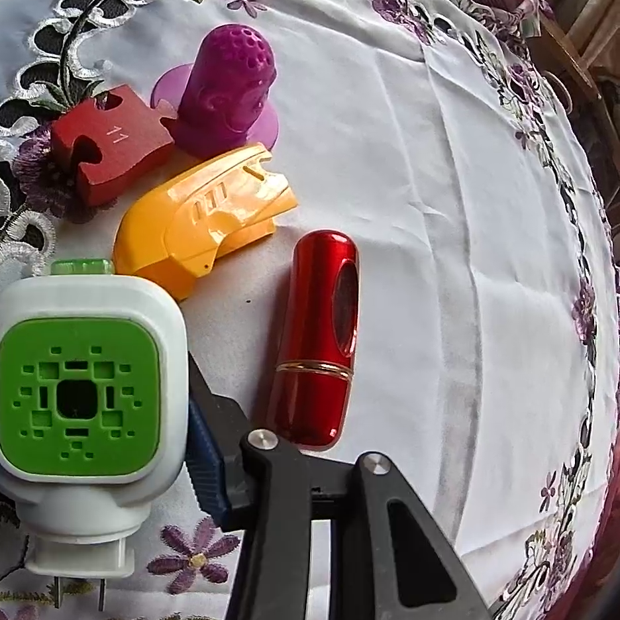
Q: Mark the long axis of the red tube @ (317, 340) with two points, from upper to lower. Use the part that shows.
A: (327, 230) and (296, 448)
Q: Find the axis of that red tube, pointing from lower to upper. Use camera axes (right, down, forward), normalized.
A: [0.10, -0.93, 0.36]
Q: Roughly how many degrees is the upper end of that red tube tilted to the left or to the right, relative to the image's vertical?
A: To the right by 8°
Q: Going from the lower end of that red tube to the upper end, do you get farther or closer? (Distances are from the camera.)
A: Farther
